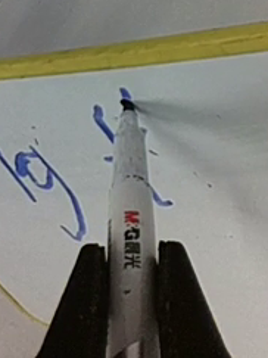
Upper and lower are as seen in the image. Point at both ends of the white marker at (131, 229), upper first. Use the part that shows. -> (130, 100) and (132, 357)
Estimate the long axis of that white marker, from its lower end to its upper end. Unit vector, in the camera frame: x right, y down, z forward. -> [-0.01, -0.60, 0.80]
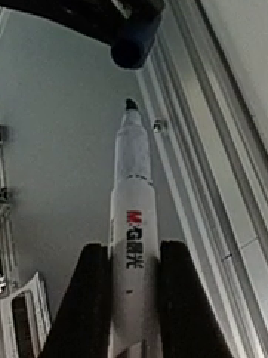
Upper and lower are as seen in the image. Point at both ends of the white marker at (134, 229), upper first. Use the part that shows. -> (133, 101) and (134, 357)
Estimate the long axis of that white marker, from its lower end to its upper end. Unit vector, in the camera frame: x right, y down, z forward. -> [0.00, -0.70, 0.72]
